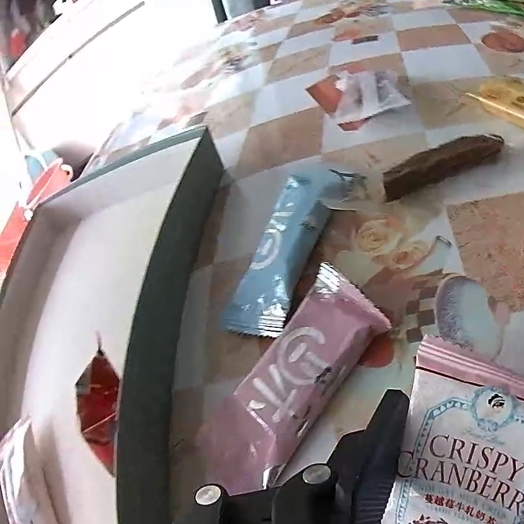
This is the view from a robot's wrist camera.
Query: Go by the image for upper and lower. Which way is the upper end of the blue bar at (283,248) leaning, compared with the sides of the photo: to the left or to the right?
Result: to the right
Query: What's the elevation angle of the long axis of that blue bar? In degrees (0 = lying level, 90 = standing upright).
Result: 3 deg
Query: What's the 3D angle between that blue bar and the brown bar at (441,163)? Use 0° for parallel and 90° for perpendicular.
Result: 49 deg
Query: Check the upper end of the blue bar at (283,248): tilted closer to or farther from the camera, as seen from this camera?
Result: farther from the camera
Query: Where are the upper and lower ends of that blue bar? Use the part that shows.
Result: (326,157) and (250,343)
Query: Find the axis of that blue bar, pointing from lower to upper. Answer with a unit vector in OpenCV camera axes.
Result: x=0.36, y=-0.84, z=0.40
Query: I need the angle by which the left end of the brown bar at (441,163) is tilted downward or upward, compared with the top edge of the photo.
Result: downward by 22 deg
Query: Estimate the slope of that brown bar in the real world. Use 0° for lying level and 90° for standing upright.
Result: 1 deg
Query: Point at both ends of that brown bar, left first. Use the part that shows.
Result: (380,189) and (503,140)
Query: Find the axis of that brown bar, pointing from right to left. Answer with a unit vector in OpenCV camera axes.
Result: x=-0.88, y=0.46, z=0.14
